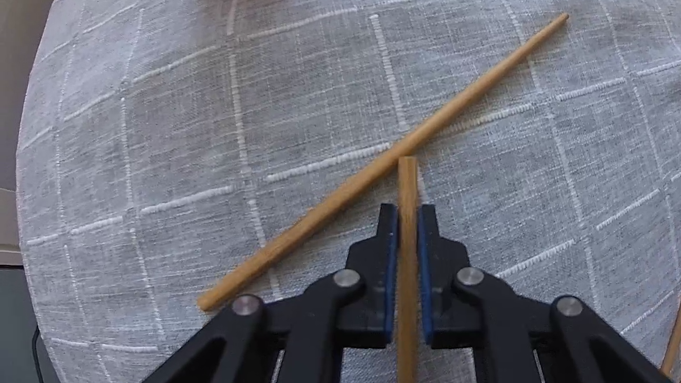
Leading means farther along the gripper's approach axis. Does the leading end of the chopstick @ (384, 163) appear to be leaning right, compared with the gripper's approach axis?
yes
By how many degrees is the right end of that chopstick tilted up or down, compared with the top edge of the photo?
39 degrees up
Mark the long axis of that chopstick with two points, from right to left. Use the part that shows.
(568, 14) and (200, 308)
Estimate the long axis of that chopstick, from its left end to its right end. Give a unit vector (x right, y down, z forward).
x=0.78, y=-0.62, z=-0.02
